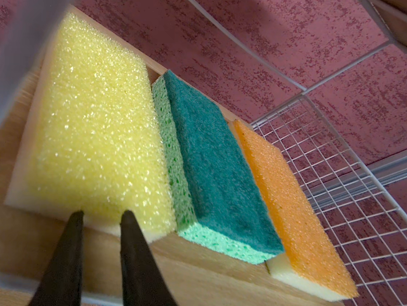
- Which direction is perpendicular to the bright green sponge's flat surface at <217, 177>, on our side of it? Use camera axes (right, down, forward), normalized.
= (0.76, -0.49, -0.43)
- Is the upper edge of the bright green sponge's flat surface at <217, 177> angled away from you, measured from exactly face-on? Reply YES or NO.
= YES
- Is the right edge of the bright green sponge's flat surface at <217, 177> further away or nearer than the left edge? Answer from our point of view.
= Further away
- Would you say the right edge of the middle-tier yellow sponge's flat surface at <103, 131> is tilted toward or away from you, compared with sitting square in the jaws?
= Away
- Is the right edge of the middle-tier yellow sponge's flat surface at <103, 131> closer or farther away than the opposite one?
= Farther away
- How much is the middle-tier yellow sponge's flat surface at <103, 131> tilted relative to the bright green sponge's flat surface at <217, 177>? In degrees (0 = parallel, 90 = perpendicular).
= 3 deg
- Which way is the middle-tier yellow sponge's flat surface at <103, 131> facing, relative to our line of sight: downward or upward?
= Up
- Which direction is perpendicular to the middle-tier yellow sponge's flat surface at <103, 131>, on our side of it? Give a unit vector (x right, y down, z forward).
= (0.75, -0.46, -0.48)
